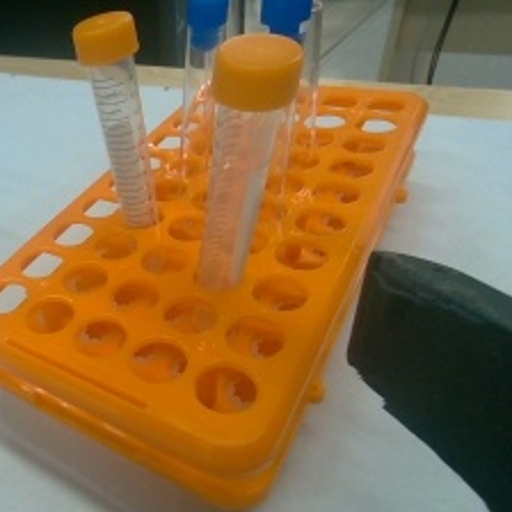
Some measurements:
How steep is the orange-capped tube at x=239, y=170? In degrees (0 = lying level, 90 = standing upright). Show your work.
Ends: upper x=263, y=36; lower x=217, y=290
Axis, lower to upper (right, down, forward): x=0.16, y=-0.65, z=-0.75
Up: x=0.05, y=-0.78, z=-0.62
Result: 78 degrees
